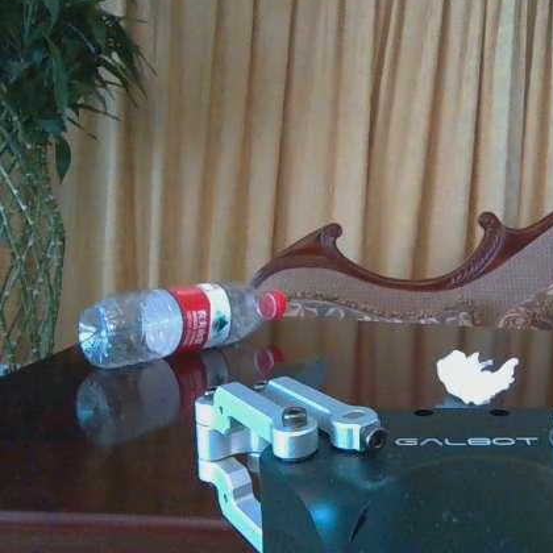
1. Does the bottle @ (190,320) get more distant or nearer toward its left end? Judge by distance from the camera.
nearer
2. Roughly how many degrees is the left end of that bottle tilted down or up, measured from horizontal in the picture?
down by 10°
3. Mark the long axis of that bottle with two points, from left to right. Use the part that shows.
(79,340) and (285,302)
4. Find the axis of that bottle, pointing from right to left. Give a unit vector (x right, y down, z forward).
(-0.74, 0.09, -0.67)
